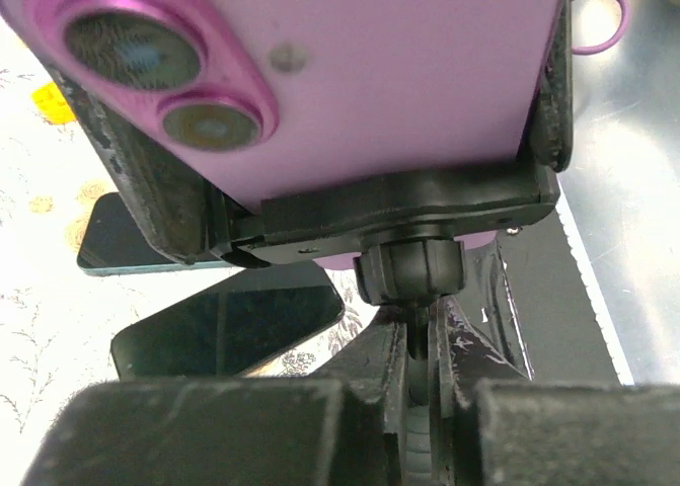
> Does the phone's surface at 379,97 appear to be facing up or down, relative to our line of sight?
Down
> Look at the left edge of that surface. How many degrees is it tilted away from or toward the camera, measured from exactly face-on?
Toward the camera by 5°
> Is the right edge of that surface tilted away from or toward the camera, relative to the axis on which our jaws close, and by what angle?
Away from the camera by 7°
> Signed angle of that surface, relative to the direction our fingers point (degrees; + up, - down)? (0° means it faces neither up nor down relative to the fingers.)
-16
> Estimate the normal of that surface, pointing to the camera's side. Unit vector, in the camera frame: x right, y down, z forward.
(0.04, 0.91, -0.42)
